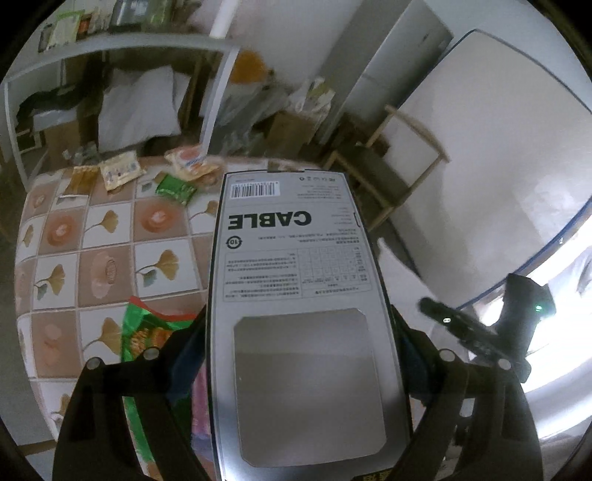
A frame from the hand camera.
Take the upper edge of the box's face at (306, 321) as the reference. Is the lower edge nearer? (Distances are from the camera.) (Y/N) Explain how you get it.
Normal (right, down, forward): [0.05, -0.60, -0.80]
Result: Y
